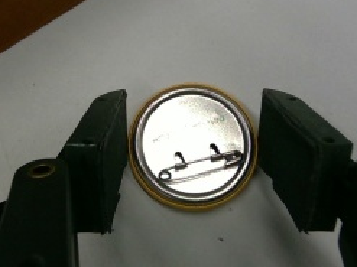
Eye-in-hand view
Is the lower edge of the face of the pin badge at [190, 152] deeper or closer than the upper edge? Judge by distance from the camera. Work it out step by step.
Normal (right, down, forward): x=0.04, y=-0.29, z=-0.96
Result: Closer
